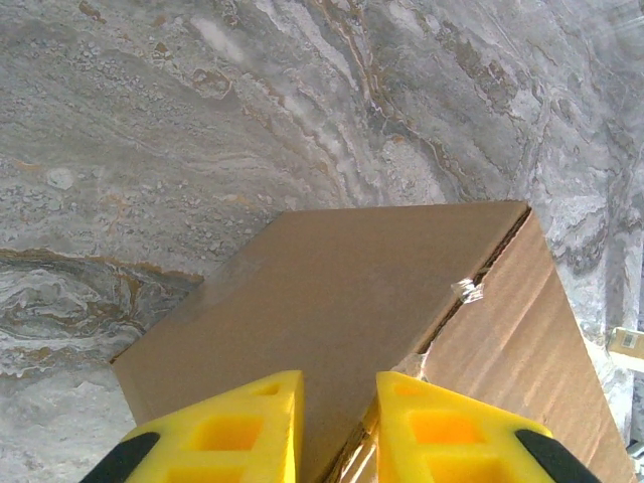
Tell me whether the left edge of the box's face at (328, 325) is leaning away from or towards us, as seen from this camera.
away from us
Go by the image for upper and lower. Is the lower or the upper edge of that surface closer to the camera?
the lower edge
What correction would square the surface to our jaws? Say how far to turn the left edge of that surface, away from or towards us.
turn it towards us by 30°
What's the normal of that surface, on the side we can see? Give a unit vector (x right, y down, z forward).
(-0.51, -0.78, -0.36)
